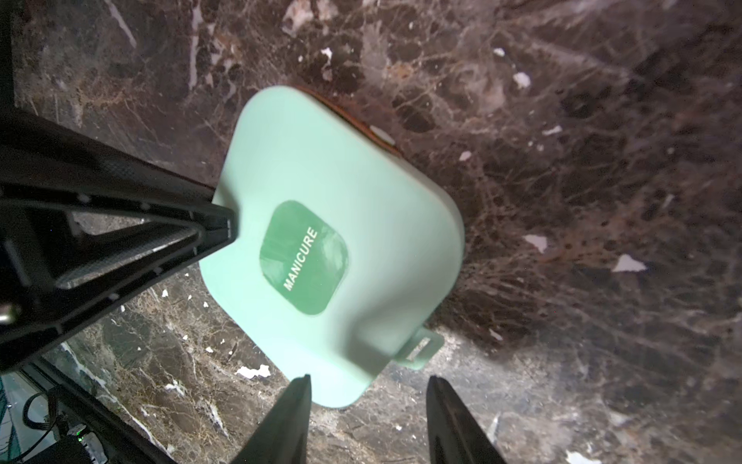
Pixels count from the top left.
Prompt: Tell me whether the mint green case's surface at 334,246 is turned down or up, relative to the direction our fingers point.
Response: up

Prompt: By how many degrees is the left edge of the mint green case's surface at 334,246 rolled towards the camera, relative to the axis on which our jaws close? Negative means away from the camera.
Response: -22

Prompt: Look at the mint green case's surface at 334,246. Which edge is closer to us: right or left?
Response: right

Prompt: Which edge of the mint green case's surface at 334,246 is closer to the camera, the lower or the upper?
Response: upper

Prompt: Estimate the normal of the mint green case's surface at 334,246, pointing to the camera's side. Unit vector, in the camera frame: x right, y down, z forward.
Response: (-0.37, 0.19, -0.91)

